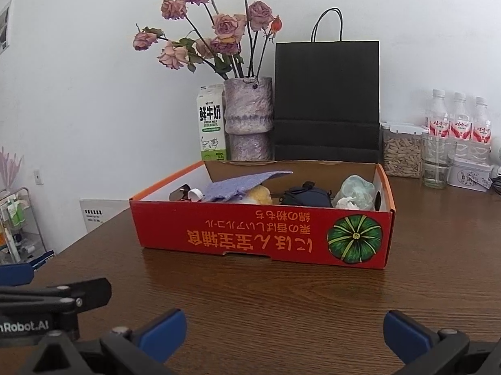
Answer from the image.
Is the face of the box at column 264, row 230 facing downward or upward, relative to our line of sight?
down

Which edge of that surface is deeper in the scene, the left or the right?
left

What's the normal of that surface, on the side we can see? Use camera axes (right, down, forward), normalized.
[-0.31, 0.34, -0.89]

